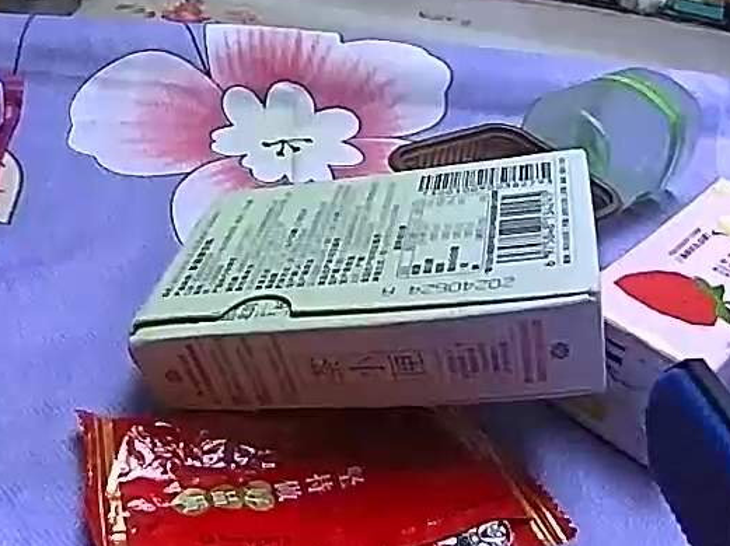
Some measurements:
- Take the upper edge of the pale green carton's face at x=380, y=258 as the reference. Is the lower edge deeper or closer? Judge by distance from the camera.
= Closer.
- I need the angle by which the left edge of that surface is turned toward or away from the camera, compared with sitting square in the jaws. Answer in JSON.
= {"direction": "away", "degrees": 16}
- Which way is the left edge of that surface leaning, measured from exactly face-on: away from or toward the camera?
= Away.
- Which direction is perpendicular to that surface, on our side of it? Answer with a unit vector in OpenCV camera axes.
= x=-0.22, y=-0.80, z=-0.56
